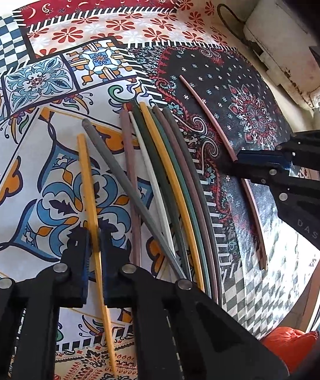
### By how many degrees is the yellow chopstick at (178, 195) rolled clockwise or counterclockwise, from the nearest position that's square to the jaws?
20 degrees counterclockwise

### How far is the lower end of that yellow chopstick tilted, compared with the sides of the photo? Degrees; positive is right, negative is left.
18

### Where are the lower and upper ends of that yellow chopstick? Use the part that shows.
(201, 292) and (139, 102)

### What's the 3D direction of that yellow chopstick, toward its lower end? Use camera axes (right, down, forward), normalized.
x=0.34, y=0.94, z=0.01

